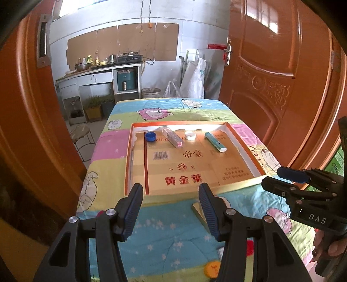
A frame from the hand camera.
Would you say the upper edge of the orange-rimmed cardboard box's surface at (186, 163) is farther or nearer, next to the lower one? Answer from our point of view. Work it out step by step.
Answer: Normal (right, down, forward): [0.08, -0.77, -0.63]
Result: farther
